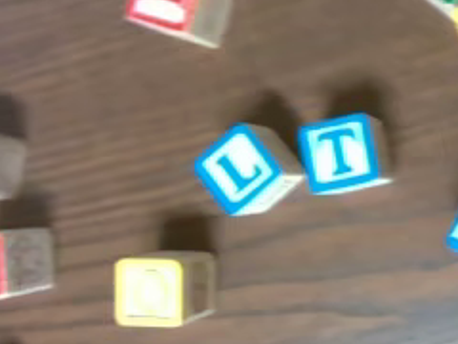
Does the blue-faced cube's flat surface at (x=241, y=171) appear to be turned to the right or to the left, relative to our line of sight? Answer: left
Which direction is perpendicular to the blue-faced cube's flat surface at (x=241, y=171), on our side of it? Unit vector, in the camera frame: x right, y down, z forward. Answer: x=-0.44, y=-0.01, z=-0.90
